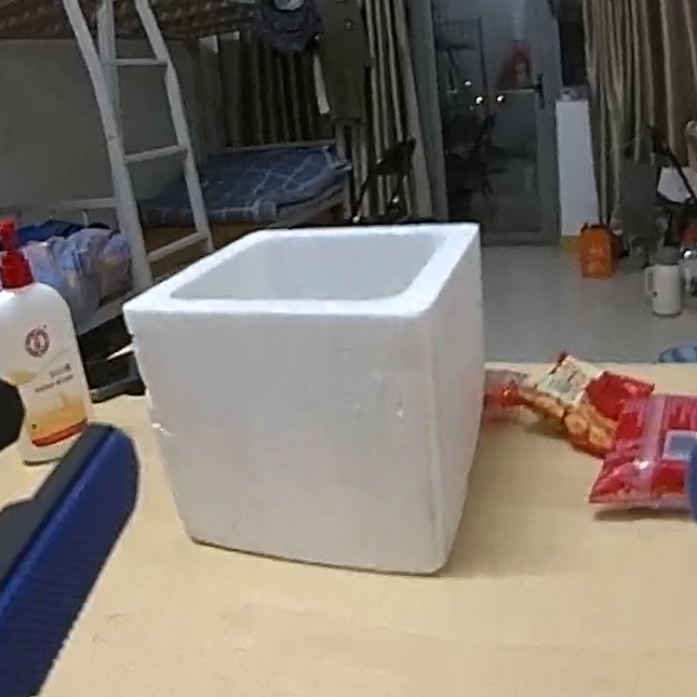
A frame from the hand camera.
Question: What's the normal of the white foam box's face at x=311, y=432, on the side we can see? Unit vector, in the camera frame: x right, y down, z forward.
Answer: (-0.31, 0.39, -0.86)

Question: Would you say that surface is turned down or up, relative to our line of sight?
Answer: Down.

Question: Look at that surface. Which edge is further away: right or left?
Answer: The left edge.

